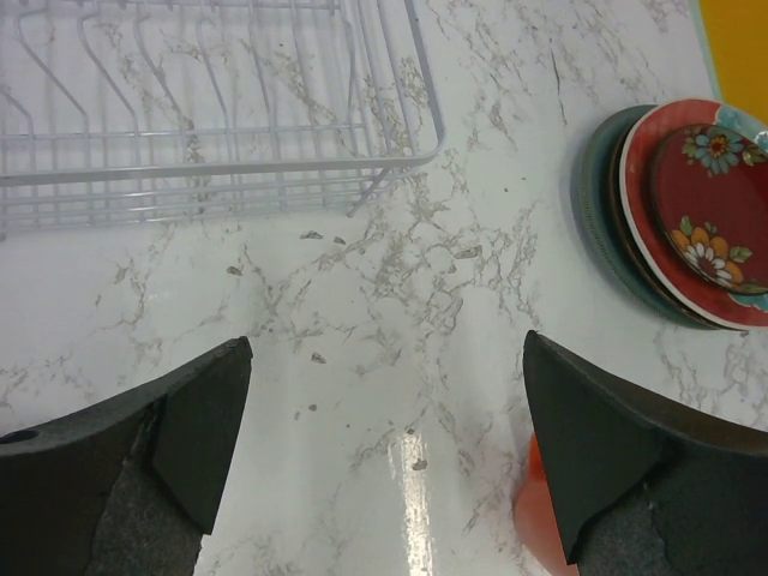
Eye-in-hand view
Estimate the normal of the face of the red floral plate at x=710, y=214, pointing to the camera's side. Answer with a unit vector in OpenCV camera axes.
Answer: [0.23, -0.25, -0.94]
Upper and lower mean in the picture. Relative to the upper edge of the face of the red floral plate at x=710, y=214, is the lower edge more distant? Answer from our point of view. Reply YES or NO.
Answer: NO
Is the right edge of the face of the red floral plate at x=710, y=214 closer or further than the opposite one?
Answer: further
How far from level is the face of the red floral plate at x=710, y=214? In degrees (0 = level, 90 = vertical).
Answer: 0°
